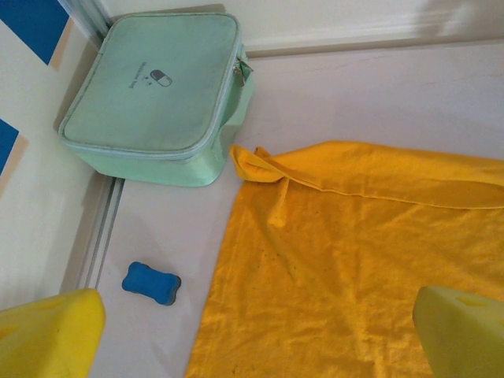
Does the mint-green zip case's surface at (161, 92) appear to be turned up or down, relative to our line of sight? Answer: up
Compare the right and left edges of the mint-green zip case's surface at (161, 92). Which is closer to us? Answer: the right edge
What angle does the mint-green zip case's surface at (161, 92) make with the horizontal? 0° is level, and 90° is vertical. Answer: 1 deg
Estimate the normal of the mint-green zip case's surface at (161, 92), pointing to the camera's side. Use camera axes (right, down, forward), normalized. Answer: (-0.15, -0.41, -0.90)
